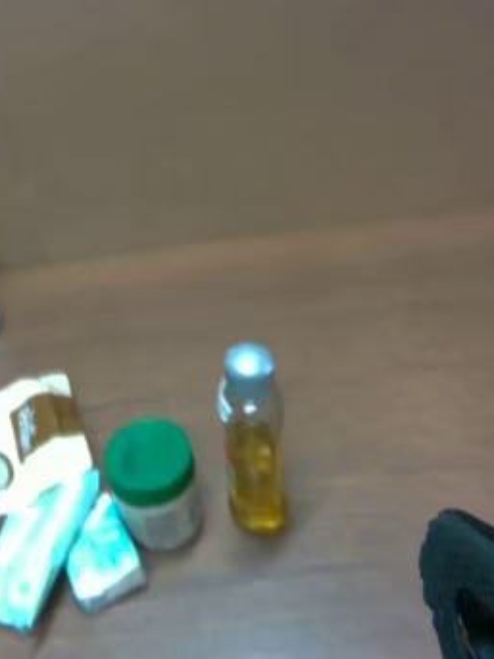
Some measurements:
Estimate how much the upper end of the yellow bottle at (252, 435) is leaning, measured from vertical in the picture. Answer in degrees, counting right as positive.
-4
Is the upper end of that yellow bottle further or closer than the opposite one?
closer
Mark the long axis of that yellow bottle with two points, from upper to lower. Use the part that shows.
(246, 342) and (258, 533)
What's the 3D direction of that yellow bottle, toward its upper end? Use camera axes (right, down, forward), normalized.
(-0.05, -0.82, -0.57)
